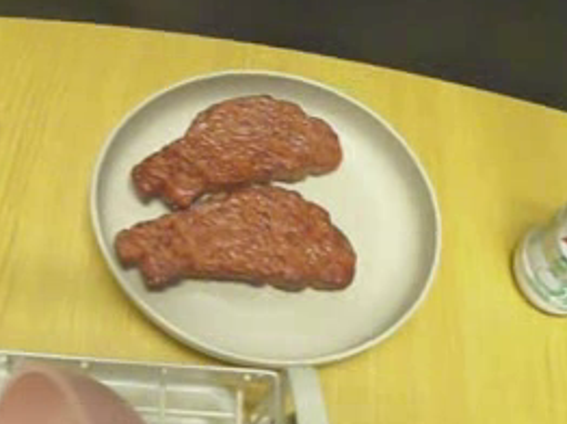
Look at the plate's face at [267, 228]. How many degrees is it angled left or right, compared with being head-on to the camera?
right by 16°

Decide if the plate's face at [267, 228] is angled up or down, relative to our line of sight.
up

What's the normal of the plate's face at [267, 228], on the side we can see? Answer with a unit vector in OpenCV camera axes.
[0.26, -0.51, -0.82]

